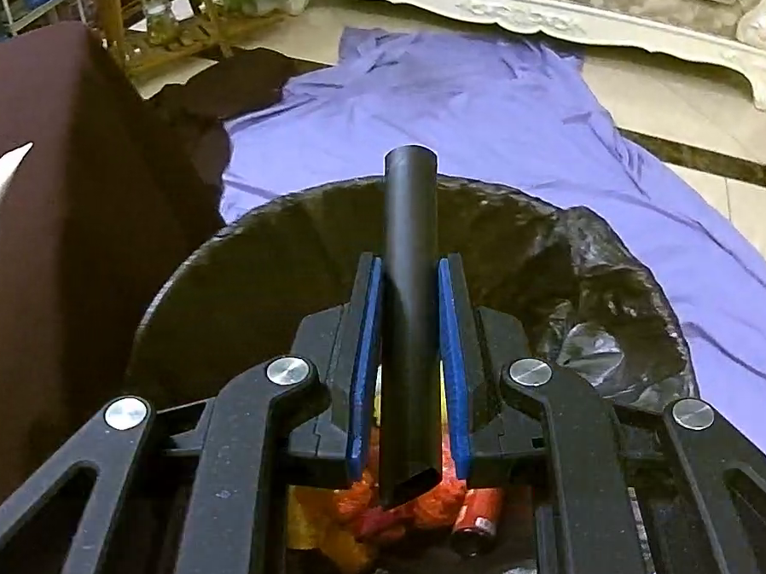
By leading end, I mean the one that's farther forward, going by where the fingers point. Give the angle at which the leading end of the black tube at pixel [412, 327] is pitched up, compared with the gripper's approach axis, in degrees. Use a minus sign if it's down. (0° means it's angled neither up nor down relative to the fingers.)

38

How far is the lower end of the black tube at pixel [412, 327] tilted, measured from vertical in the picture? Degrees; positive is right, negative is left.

0

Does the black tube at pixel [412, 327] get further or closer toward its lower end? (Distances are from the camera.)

closer

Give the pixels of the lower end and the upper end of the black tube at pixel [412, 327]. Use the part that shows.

[413, 507] and [410, 145]

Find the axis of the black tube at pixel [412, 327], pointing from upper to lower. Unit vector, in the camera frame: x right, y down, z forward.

(-0.02, 0.93, -0.36)

